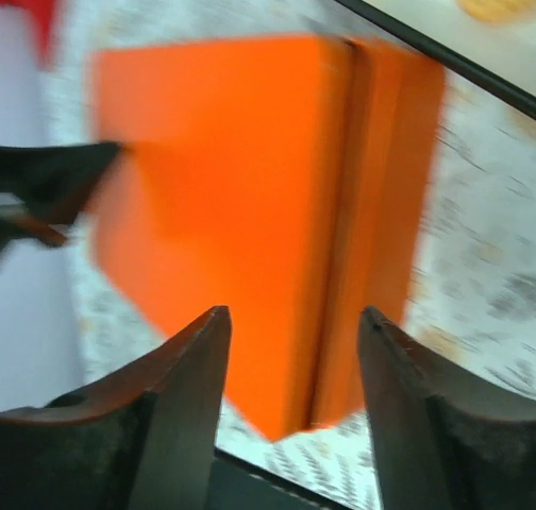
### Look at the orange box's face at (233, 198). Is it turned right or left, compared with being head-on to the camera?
Left

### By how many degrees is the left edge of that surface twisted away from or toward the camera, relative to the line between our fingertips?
Away from the camera by 50°

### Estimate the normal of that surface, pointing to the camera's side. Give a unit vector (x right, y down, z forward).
x=-0.80, y=0.08, z=-0.59

